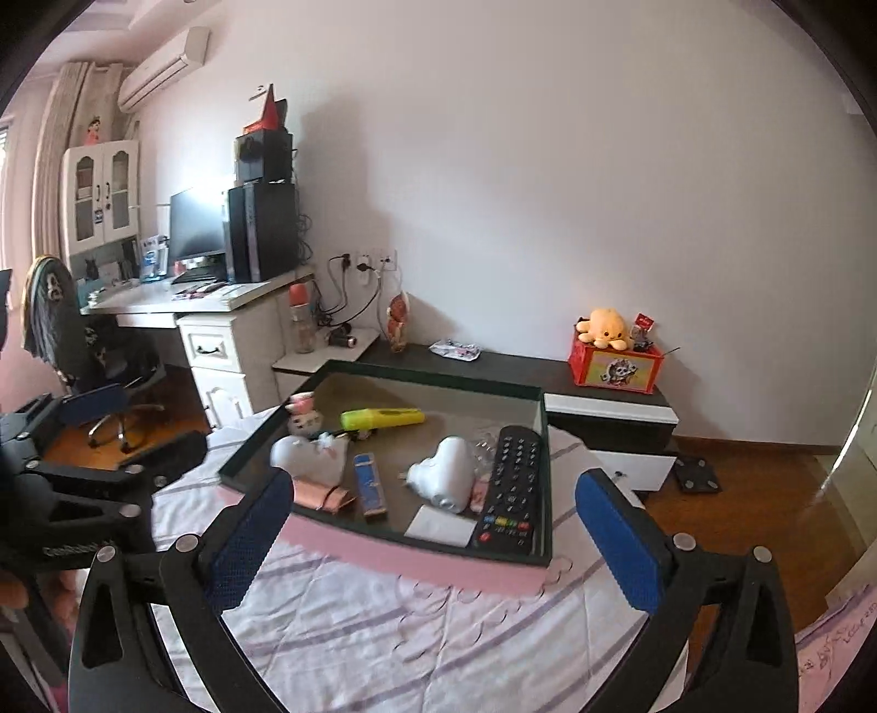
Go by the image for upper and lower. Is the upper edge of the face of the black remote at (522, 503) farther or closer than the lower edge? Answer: Farther.
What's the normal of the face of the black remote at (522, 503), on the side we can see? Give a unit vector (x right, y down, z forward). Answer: x=0.00, y=-0.88, z=-0.47
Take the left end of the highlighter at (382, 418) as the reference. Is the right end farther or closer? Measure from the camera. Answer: Farther.
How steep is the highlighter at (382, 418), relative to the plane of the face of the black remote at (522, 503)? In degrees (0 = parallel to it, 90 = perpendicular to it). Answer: 17 deg.
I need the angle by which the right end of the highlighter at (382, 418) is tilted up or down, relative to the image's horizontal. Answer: Up by 5 deg.
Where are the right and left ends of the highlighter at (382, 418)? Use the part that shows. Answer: (424, 414) and (340, 422)
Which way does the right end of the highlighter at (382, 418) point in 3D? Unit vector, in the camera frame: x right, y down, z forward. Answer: x=0.81, y=0.01, z=0.59
